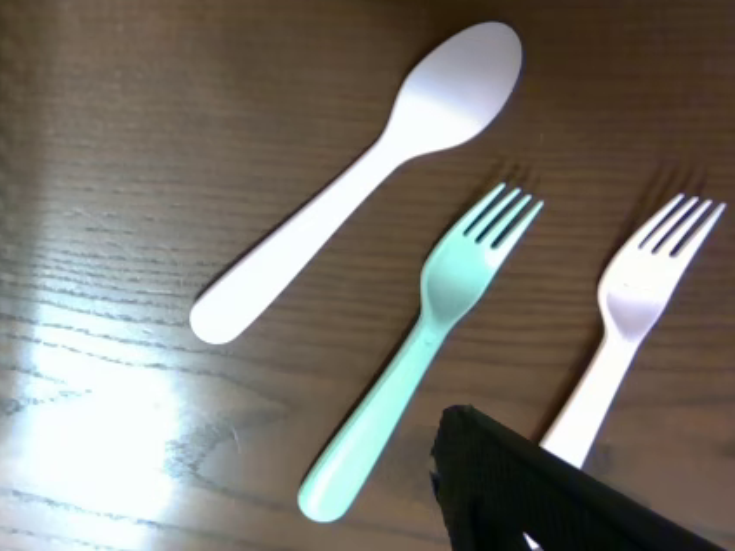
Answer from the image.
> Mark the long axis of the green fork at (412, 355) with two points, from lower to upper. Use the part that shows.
(314, 521) and (512, 186)
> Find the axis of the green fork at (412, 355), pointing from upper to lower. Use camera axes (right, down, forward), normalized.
(-0.46, 0.87, 0.17)
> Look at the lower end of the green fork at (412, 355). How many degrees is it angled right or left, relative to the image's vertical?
31 degrees left
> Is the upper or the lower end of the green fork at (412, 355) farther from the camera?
the lower end
